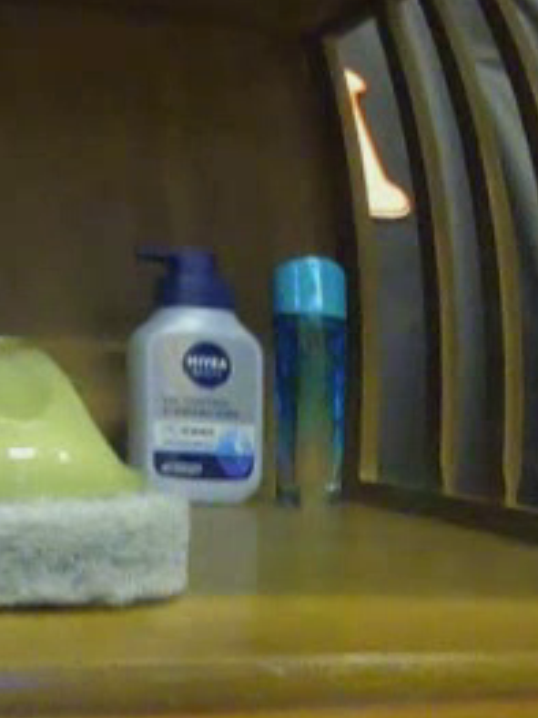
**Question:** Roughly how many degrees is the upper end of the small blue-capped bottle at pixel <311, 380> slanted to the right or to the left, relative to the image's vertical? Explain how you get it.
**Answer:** Ends: upper <305, 256>; lower <309, 506>
Result: 1 deg to the left.

